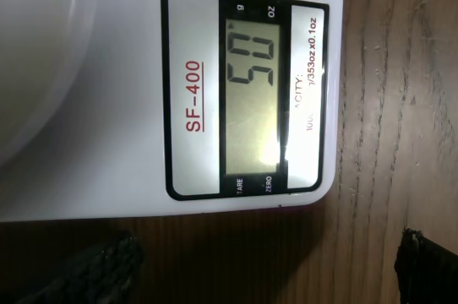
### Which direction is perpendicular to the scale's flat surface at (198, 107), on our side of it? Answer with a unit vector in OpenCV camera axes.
[0.12, 0.13, -0.98]

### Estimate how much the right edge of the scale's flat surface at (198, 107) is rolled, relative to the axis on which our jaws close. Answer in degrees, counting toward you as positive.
-16

